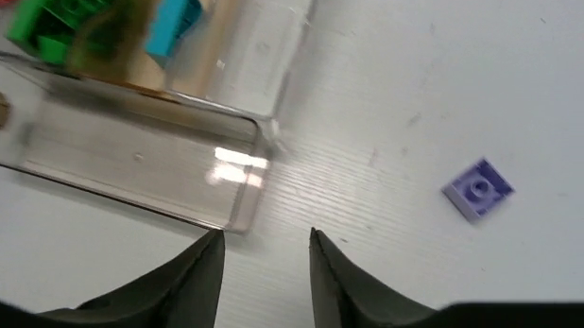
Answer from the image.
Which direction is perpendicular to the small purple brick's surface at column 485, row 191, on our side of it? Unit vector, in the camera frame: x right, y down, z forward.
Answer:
[-0.22, -0.28, -0.94]
